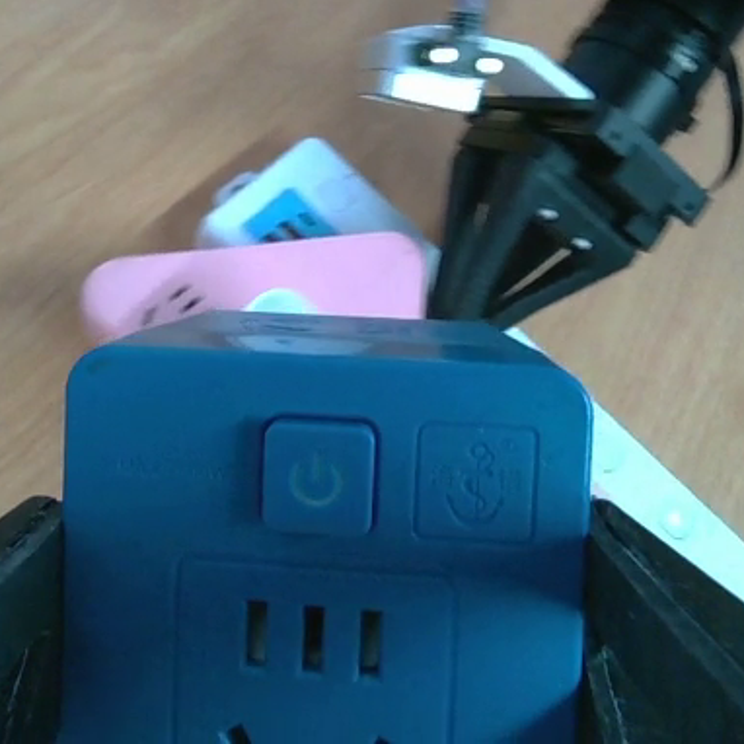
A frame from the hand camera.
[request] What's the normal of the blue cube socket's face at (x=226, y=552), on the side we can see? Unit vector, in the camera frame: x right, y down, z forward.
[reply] x=0.01, y=0.12, z=-0.99
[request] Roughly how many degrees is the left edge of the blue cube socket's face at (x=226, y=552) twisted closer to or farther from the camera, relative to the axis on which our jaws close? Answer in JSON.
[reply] {"direction": "farther", "degrees": 3}
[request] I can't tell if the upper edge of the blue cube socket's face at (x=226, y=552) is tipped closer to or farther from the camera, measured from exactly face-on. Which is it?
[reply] Closer
